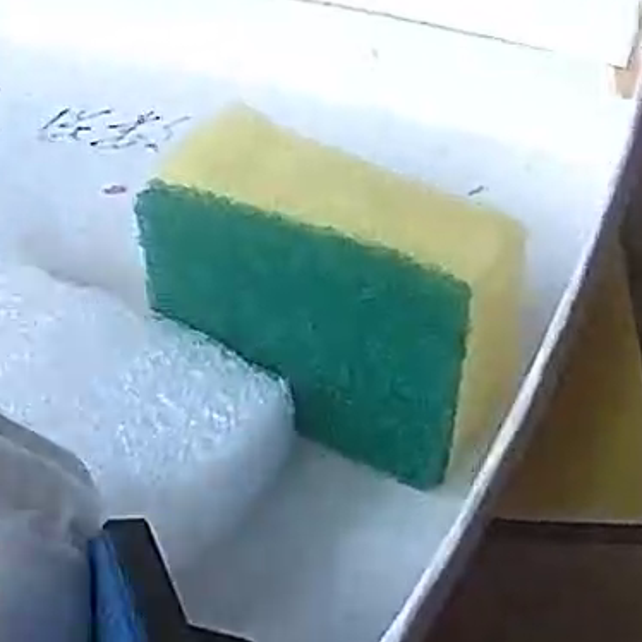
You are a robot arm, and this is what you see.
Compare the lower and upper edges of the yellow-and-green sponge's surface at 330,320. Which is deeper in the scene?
Lower
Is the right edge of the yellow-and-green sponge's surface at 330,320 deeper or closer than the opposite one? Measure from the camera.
Closer
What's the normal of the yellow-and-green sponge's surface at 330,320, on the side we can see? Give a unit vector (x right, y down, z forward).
x=-0.47, y=0.48, z=-0.74
